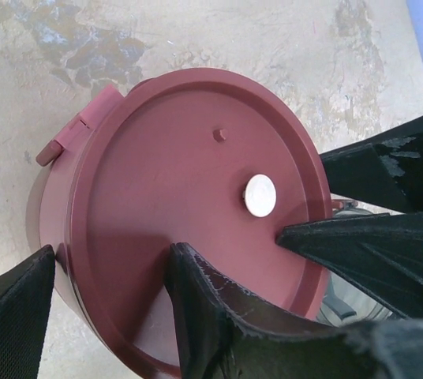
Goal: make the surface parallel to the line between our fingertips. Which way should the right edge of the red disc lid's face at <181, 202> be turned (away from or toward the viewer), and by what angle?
Turn it toward the viewer by 24 deg.

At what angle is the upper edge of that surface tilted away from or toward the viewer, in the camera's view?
Away by 2 deg.

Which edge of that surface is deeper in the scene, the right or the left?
Right.

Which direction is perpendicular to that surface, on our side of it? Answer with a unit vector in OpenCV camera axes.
x=0.60, y=-0.07, z=-0.80

